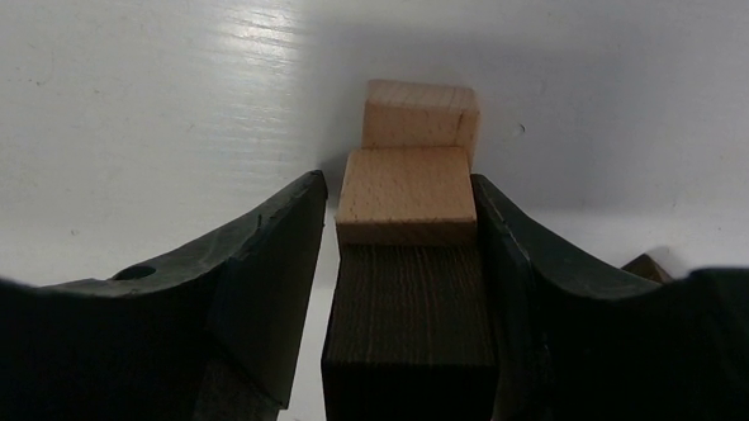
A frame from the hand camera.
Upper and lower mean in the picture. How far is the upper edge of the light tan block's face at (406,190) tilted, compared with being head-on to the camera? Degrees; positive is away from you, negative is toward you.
53

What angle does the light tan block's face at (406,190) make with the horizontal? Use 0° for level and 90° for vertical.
89 degrees

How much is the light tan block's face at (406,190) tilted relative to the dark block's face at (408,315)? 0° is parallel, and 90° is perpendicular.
2 degrees

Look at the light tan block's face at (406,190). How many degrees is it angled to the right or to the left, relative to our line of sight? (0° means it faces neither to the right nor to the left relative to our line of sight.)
3 degrees left

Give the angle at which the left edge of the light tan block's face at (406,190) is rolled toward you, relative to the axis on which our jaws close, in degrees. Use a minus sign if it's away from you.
-1

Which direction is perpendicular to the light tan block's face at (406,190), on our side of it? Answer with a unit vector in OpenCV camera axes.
x=-0.07, y=-0.78, z=-0.62

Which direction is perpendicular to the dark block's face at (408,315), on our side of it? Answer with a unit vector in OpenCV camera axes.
x=-0.07, y=-0.80, z=-0.60

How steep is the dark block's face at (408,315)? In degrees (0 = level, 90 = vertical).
89 degrees

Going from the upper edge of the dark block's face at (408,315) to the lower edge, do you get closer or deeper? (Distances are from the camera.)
closer

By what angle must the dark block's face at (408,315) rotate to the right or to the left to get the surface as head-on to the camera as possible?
turn it 2 degrees right

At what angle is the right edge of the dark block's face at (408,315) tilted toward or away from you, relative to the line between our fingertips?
1 degree toward

